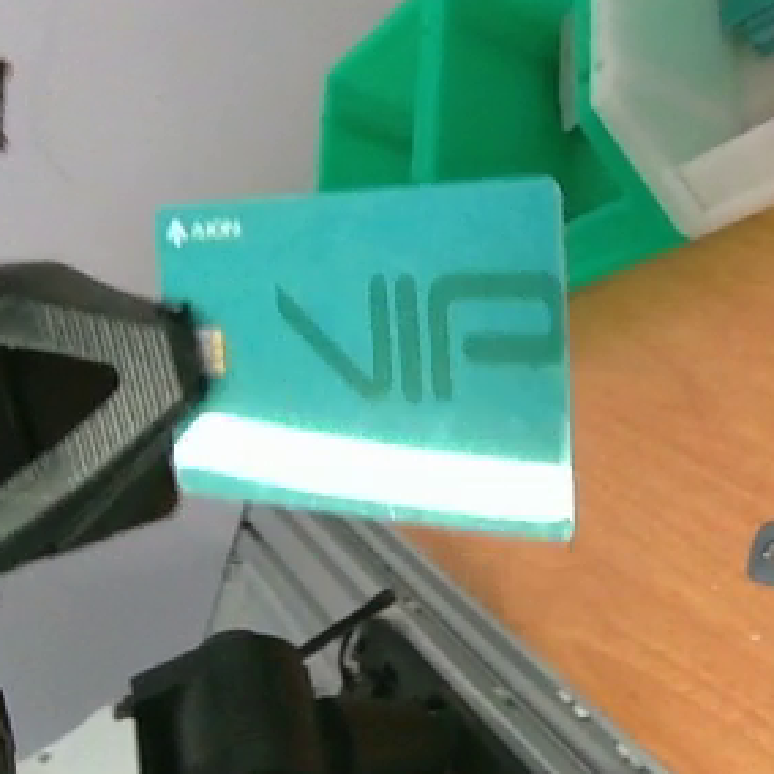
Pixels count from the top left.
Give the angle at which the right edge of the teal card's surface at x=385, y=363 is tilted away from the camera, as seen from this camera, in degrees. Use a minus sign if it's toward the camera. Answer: -37
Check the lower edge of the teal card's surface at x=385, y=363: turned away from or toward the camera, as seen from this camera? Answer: away
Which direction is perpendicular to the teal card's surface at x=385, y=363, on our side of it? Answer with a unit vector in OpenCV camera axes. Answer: x=-0.59, y=0.16, z=-0.79
